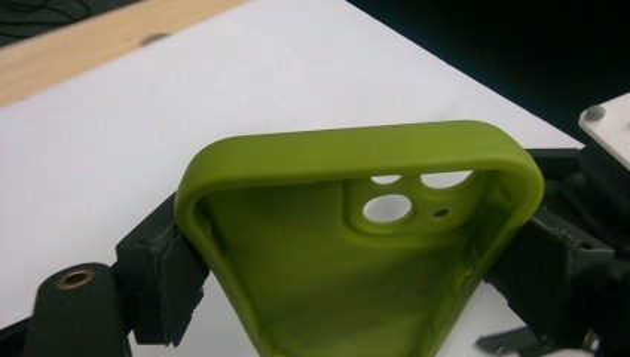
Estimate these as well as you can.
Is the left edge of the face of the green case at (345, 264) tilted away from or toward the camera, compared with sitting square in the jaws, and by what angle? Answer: toward the camera by 4 deg
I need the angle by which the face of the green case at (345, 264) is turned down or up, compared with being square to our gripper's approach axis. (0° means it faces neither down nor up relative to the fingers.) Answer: down by 19 deg
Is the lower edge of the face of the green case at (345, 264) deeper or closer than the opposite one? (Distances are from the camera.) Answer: deeper
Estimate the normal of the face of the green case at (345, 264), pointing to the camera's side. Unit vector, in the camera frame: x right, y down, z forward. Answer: (0.06, 0.61, -0.79)
